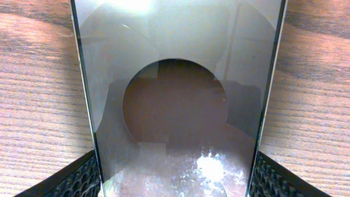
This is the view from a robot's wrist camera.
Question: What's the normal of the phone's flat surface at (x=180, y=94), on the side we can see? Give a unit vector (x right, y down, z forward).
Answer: [0.00, 0.31, -0.95]

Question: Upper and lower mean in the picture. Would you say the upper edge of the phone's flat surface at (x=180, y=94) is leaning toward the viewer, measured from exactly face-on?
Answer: yes

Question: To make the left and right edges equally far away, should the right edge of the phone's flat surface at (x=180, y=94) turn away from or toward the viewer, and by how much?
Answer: turn it toward the viewer by 2 degrees

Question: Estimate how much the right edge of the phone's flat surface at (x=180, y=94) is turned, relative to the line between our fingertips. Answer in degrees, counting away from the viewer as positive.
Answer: 1

